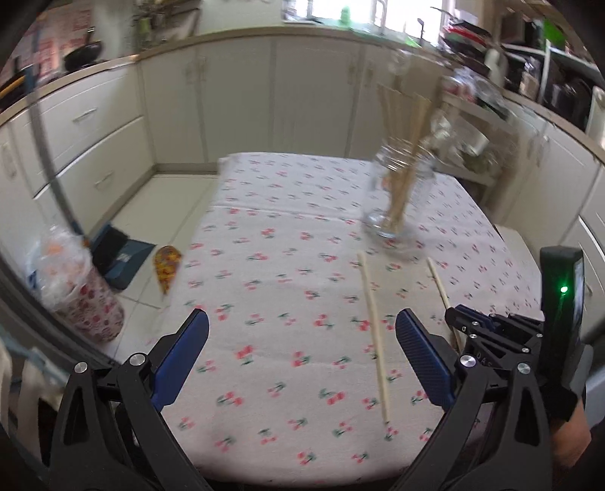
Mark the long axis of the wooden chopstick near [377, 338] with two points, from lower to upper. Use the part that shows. [386, 425] and [360, 250]
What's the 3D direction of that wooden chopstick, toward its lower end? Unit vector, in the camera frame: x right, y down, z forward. (-0.02, 0.69, -0.72)
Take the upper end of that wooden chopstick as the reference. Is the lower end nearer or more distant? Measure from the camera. nearer
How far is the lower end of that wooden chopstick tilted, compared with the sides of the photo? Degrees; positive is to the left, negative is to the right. -8
